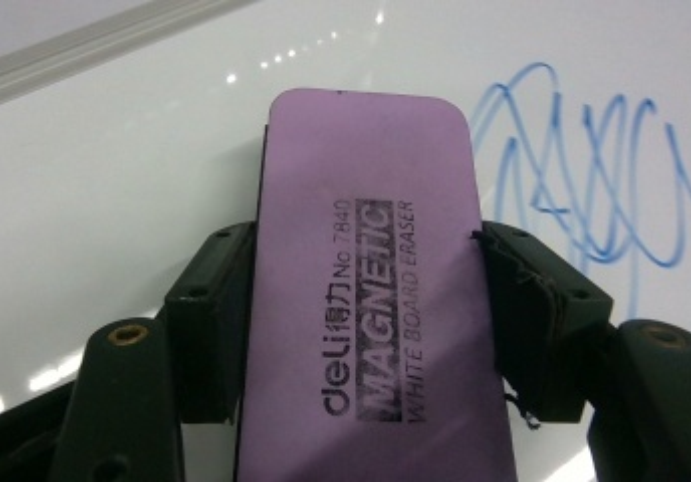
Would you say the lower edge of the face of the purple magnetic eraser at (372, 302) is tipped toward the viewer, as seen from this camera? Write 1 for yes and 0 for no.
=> 1
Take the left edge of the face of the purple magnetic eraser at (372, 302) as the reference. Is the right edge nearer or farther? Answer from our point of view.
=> Farther.
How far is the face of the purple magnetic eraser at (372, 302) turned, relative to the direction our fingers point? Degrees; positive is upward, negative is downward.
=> 40
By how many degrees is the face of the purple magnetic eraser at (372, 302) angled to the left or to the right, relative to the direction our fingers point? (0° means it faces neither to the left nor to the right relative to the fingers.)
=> 4° right.
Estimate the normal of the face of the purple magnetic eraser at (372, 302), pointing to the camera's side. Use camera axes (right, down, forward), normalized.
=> [0.10, -0.38, -0.92]
